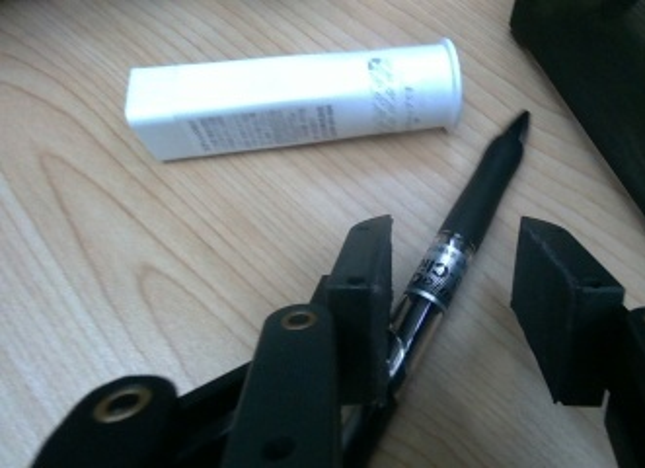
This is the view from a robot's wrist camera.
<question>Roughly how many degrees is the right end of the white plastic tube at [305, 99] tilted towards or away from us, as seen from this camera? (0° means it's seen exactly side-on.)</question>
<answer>7 degrees towards.</answer>
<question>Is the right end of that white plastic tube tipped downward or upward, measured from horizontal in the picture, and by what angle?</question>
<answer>6 degrees up.</answer>
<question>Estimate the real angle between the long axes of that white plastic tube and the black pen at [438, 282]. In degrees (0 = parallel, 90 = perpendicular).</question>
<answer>55 degrees.</answer>
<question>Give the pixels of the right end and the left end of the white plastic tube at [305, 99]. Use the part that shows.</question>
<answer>[461, 85] and [126, 117]</answer>
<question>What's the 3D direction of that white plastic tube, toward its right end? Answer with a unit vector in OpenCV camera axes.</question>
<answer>x=0.99, y=-0.13, z=-0.11</answer>
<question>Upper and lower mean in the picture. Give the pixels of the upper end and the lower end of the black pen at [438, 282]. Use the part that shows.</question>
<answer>[522, 110] and [347, 466]</answer>
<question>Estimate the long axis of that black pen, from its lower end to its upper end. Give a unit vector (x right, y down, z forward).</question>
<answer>x=0.51, y=-0.81, z=0.28</answer>
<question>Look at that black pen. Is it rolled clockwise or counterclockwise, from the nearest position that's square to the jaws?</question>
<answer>CW.</answer>
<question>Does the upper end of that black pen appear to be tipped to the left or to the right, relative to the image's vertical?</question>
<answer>Right.</answer>
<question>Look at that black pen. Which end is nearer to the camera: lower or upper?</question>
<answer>Lower.</answer>
